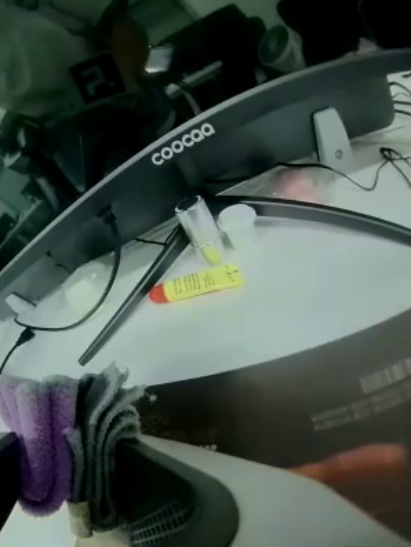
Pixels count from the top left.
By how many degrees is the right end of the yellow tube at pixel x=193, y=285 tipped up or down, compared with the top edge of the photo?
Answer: Up by 14°.
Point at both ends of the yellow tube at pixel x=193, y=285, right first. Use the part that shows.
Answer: x=241, y=272 and x=148, y=296
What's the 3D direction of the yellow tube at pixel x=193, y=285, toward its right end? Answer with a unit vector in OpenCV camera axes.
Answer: (0.96, -0.26, 0.05)
